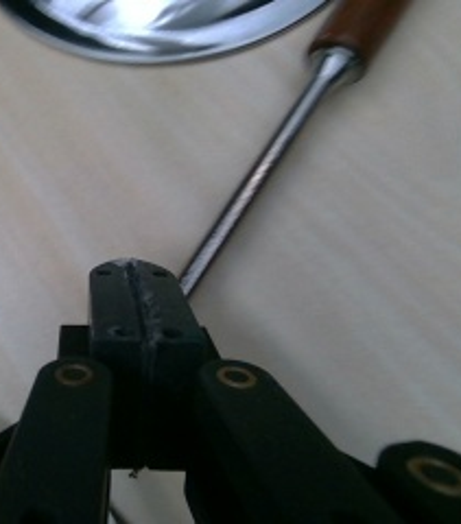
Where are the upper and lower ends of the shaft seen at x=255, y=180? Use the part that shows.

x=344, y=48 and x=180, y=291

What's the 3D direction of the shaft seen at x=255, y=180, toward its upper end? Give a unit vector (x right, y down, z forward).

(0.52, -0.82, 0.23)

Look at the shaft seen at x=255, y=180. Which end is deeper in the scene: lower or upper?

upper

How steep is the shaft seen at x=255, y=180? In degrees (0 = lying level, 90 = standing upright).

2°

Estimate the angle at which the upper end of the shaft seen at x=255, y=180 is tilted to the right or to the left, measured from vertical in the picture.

right by 34°

